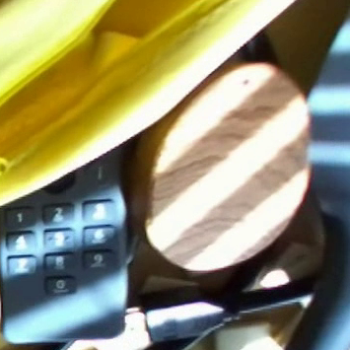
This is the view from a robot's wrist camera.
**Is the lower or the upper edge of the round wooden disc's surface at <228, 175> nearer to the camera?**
Upper.

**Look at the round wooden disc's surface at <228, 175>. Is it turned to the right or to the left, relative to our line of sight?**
Right.

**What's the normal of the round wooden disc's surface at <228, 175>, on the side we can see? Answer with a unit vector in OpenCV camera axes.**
x=0.47, y=0.27, z=-0.84

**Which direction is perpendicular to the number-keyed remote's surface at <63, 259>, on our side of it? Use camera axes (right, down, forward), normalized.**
x=0.18, y=0.21, z=-0.96

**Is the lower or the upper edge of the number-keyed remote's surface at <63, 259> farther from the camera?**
Lower.

